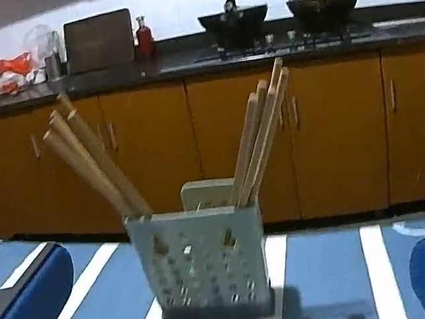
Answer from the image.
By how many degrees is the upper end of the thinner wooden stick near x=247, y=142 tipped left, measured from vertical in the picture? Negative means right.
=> -12
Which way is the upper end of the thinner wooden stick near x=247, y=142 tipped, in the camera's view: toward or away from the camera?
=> toward the camera
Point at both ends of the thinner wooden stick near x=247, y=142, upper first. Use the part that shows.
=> x=260, y=80 and x=233, y=204
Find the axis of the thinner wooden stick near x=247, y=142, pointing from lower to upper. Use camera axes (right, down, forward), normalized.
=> x=0.13, y=-0.80, z=-0.58
